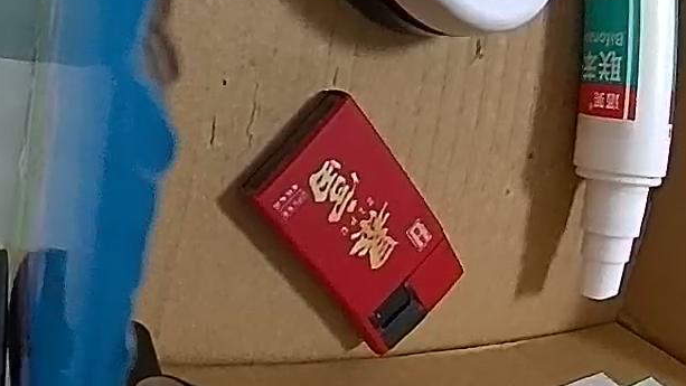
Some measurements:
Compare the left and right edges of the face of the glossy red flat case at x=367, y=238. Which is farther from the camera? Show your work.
Normal (right, down, forward): x=0.53, y=0.28, z=-0.80
Result: right
